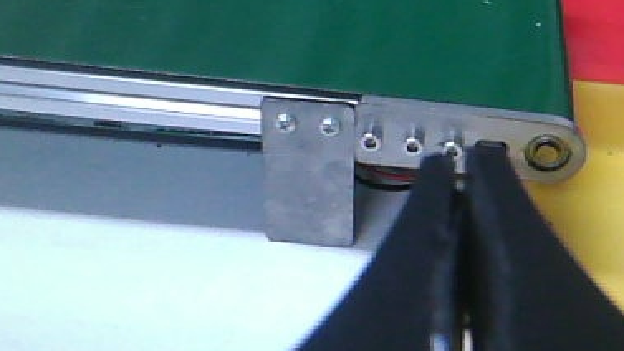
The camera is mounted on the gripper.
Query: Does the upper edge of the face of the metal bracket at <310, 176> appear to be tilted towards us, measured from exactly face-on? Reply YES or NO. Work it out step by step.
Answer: Normal (right, down, forward): (-0.18, 0.68, -0.71)
Result: YES
